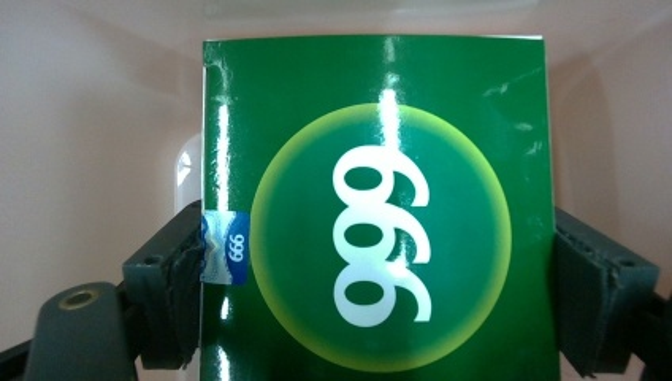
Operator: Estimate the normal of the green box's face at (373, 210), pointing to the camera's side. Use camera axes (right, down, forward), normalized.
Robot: x=-0.01, y=-0.04, z=-1.00
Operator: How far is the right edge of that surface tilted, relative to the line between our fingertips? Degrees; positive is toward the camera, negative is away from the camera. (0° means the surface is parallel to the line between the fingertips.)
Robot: 1
